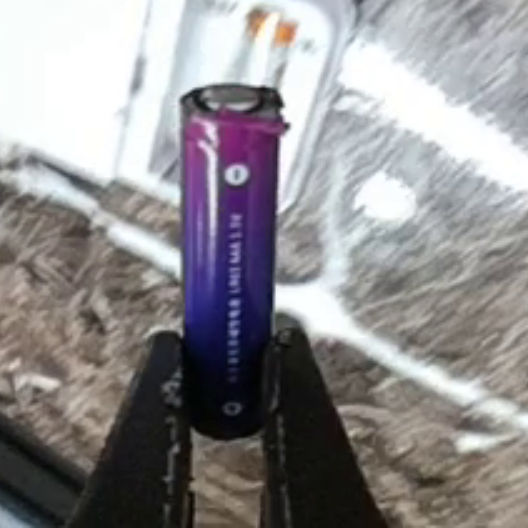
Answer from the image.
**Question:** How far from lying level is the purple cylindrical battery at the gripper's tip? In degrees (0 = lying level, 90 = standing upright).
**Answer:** 4 degrees

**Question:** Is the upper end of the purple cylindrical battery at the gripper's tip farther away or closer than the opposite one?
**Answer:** Closer

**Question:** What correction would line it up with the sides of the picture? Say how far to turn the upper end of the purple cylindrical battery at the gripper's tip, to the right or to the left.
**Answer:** Turn it left by 3 degrees

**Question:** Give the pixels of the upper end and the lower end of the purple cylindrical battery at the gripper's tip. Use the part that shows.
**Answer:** (236,84) and (219,436)

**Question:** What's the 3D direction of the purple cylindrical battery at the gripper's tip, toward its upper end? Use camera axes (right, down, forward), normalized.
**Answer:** [0.05, -0.83, -0.56]

